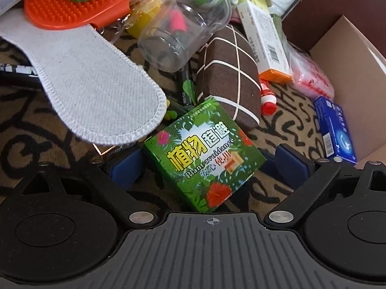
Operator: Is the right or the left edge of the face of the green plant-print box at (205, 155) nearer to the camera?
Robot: Left
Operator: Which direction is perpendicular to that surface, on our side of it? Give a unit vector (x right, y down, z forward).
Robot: x=0.21, y=-0.20, z=-0.96
